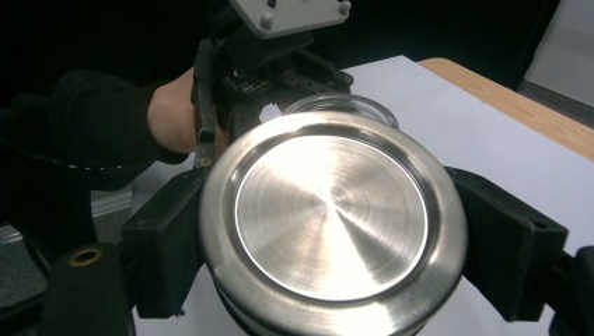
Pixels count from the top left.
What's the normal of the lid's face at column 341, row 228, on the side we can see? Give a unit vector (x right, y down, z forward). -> [0.00, -0.55, -0.84]
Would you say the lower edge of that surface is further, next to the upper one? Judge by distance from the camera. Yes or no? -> No
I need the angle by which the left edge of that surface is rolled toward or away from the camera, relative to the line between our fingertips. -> 1° away
